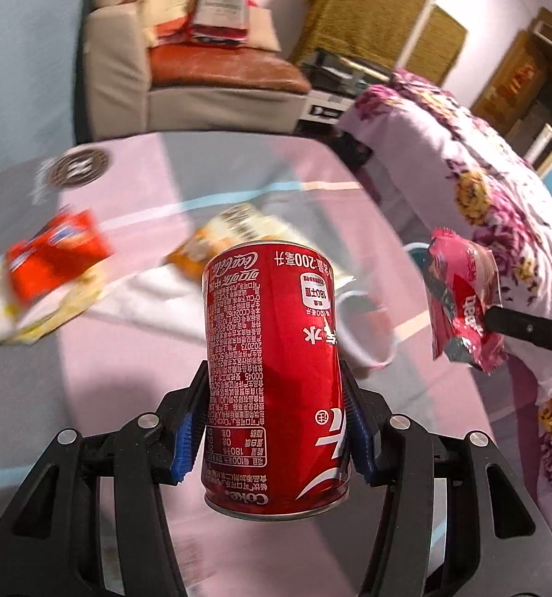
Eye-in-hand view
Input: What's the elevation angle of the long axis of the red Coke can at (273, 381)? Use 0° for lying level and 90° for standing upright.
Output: 8°.
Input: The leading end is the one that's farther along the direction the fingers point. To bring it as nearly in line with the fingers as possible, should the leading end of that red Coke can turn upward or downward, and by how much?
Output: Turn it down by 55°.
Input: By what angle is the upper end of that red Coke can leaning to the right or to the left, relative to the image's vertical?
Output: Left by 3°.
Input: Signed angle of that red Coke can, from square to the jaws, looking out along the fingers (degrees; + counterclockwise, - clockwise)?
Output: 4
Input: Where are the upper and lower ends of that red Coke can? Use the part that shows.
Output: (265, 241) and (282, 519)
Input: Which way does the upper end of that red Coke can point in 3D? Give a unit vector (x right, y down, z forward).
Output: x=-0.06, y=-0.94, z=0.33
